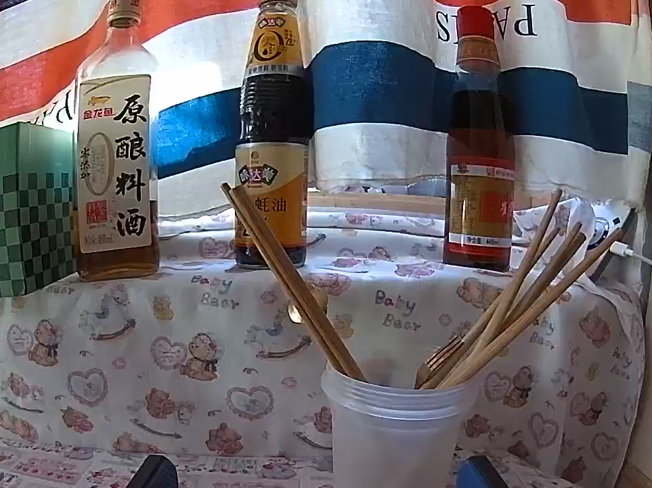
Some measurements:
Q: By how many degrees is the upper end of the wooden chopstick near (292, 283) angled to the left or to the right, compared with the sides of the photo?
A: left by 33°
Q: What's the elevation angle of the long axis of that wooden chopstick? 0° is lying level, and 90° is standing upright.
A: 57°
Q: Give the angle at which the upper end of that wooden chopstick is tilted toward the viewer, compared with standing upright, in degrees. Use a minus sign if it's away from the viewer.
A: 6
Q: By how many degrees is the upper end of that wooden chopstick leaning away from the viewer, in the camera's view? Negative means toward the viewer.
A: -13
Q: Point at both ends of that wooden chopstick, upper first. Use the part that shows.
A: (226, 181) and (358, 386)
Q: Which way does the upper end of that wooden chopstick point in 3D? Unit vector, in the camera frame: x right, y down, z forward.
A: (-0.50, -0.85, -0.17)
